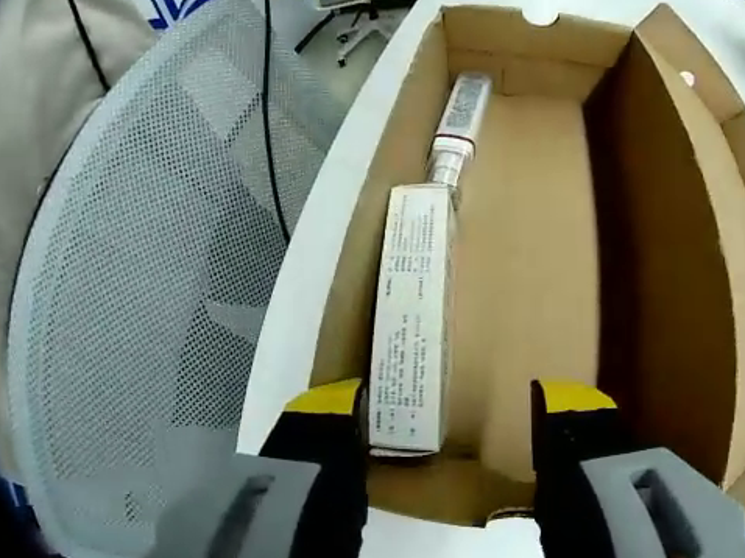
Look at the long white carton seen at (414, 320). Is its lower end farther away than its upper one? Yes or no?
no
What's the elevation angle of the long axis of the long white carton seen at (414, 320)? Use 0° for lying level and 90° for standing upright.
1 degree
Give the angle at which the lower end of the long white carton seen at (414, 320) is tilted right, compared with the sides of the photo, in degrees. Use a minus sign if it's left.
-2
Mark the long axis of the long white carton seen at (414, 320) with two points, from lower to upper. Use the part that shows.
(410, 456) and (421, 183)
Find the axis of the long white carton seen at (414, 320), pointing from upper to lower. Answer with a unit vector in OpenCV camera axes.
(-0.10, 0.94, -0.32)
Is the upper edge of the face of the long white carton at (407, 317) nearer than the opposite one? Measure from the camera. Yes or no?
no
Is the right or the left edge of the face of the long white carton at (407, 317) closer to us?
right
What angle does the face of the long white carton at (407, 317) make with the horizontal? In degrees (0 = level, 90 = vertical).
1 degree
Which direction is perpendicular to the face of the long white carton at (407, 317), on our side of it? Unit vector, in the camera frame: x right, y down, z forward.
(-0.28, -0.34, -0.90)
